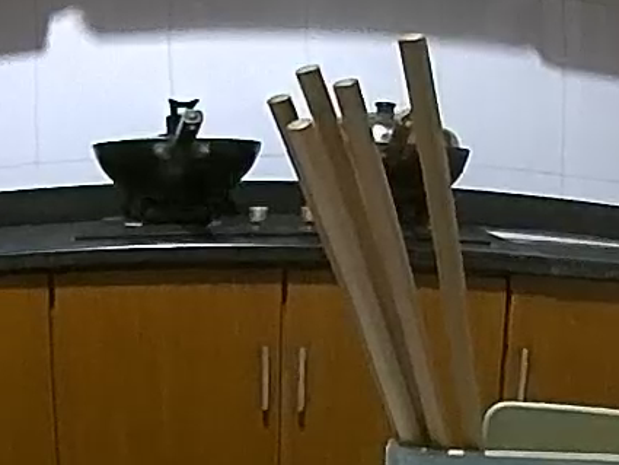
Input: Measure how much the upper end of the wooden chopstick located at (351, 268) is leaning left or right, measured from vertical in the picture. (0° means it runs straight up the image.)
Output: 19 deg left
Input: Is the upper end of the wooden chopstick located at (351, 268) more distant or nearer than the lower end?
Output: nearer
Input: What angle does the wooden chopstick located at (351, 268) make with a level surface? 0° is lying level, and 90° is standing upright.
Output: 62 deg
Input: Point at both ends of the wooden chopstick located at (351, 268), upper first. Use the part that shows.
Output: (286, 93) and (411, 446)
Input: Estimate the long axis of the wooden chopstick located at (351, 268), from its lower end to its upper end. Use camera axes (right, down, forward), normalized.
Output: x=-0.32, y=-0.88, z=-0.35
